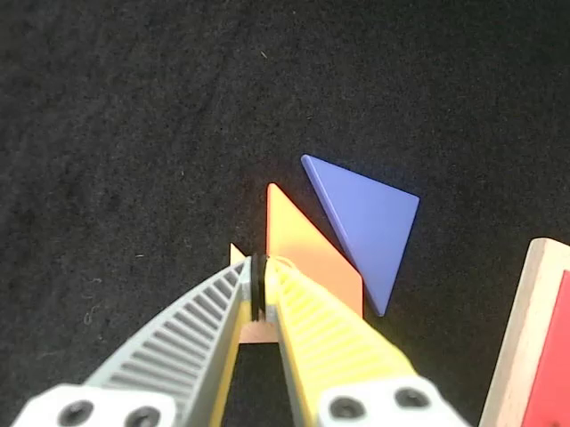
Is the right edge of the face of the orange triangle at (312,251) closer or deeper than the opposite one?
deeper
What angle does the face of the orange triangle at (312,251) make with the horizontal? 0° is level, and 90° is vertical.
2 deg
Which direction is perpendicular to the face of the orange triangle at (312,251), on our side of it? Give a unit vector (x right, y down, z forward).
x=0.13, y=-0.08, z=-0.99
